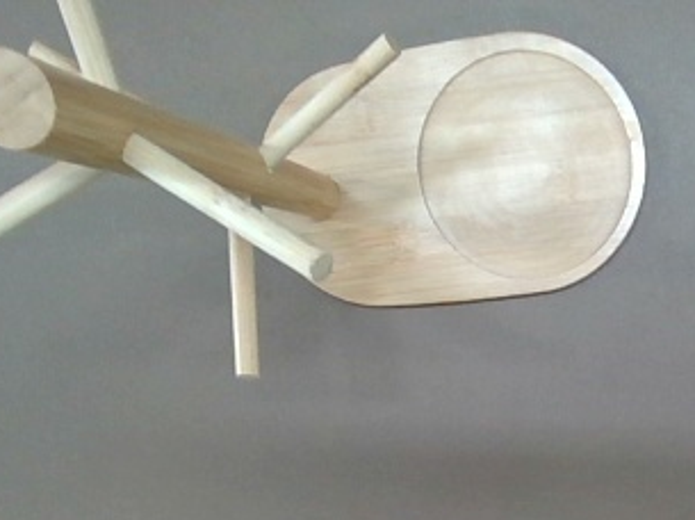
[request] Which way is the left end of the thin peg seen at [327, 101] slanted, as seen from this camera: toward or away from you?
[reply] away
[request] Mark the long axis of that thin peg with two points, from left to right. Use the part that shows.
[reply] [263, 159] and [393, 43]
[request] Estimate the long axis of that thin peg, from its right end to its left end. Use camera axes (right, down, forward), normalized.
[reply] [-0.71, 0.57, 0.41]
